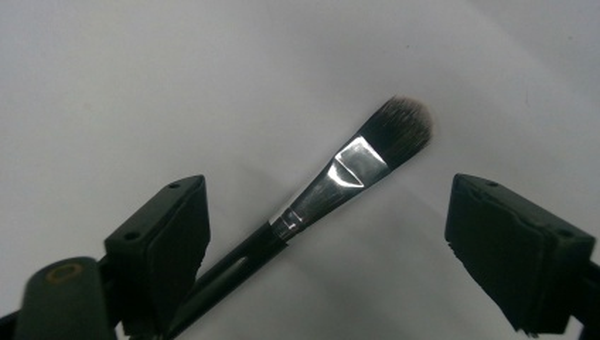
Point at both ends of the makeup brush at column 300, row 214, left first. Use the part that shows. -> column 162, row 329 and column 425, row 108
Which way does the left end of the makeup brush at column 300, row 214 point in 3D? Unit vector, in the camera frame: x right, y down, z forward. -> (-0.76, 0.65, 0.06)
